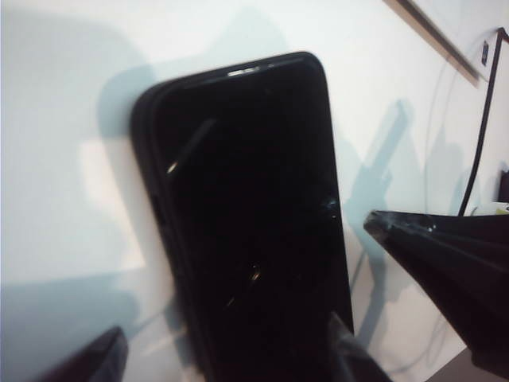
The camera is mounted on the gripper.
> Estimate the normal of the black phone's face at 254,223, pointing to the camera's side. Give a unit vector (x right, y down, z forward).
(0.71, 0.13, -0.69)
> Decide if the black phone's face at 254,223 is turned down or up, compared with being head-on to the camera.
Down.
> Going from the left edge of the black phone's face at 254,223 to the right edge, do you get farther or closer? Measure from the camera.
Farther.
